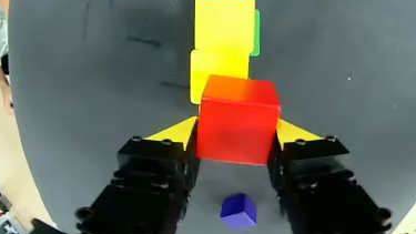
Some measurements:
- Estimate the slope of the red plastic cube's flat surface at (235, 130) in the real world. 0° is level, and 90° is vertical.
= 3°
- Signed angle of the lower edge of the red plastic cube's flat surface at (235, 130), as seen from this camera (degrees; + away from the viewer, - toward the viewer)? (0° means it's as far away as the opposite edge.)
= 30
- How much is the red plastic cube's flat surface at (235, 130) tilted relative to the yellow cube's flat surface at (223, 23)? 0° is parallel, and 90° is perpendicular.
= 1°
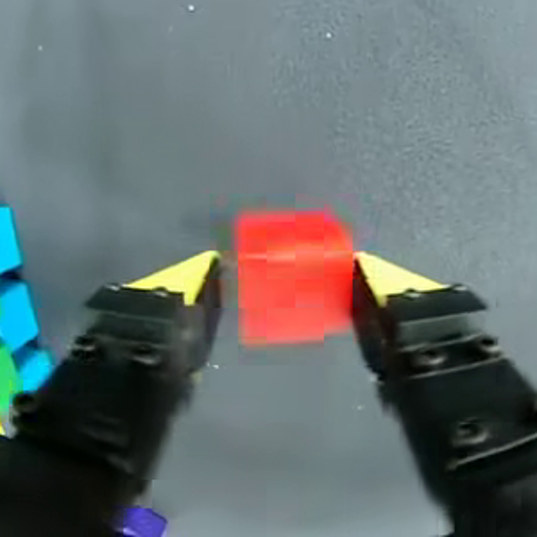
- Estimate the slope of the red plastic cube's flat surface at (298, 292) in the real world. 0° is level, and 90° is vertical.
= 11°
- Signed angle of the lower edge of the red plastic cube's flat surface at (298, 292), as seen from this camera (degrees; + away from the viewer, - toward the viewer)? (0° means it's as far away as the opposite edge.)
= 31
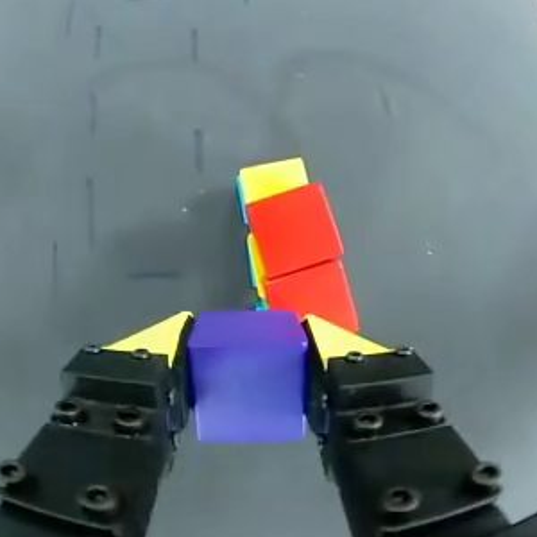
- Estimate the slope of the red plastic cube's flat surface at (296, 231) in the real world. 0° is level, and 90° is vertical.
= 2°
